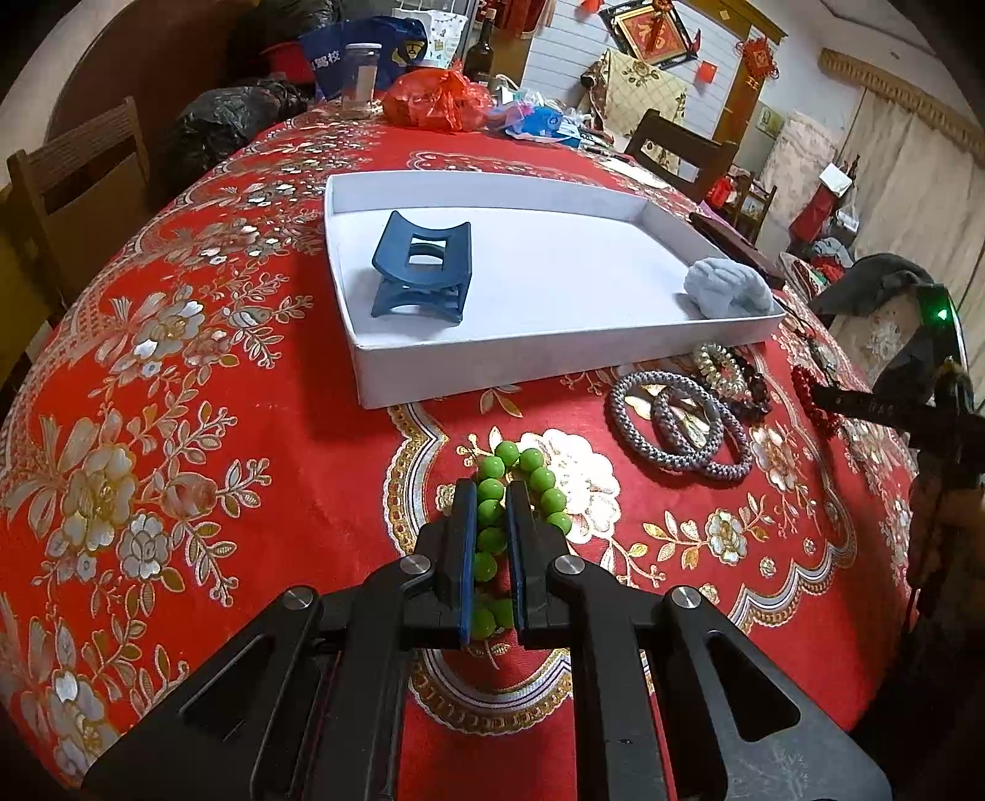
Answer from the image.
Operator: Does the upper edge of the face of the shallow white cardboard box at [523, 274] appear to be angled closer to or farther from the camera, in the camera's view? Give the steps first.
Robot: Normal (right, down, forward): [0.20, -0.63, -0.75]
Result: farther
